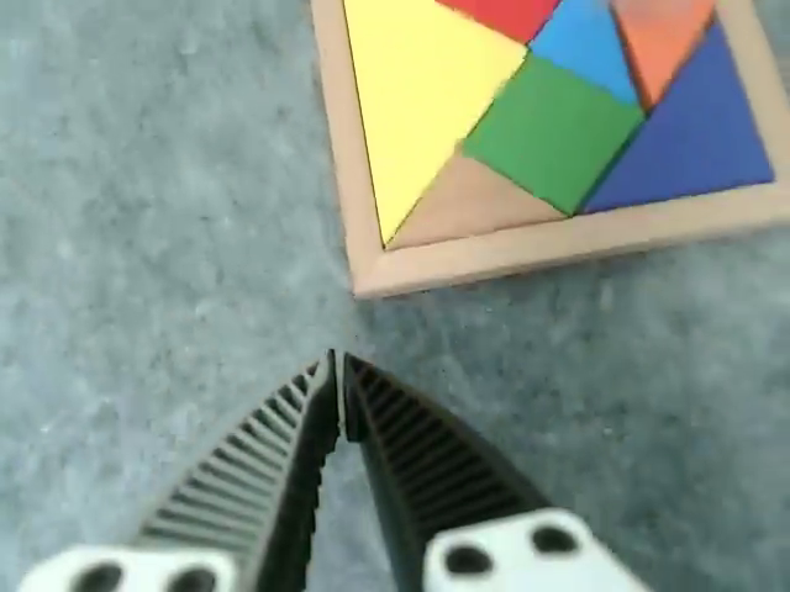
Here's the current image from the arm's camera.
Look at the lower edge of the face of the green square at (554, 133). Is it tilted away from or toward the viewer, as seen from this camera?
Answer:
toward
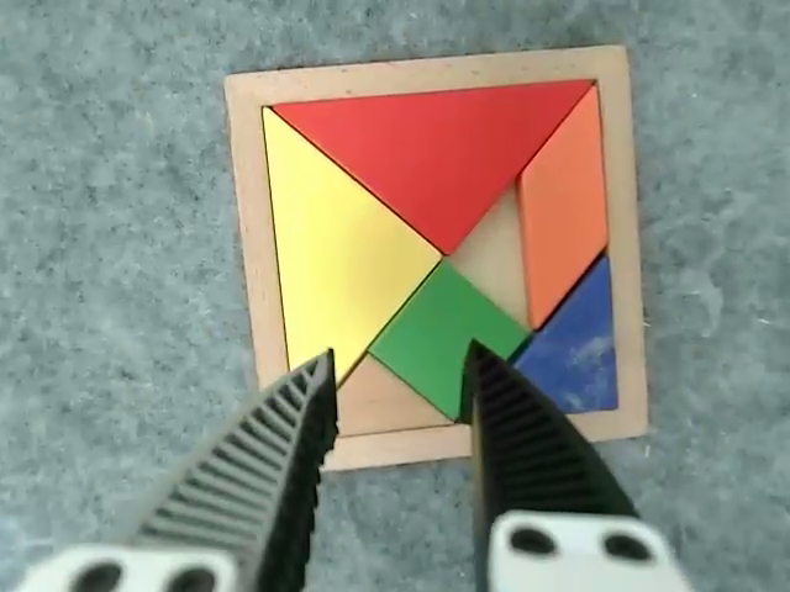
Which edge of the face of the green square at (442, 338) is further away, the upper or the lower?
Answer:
lower
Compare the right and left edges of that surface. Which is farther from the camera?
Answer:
right
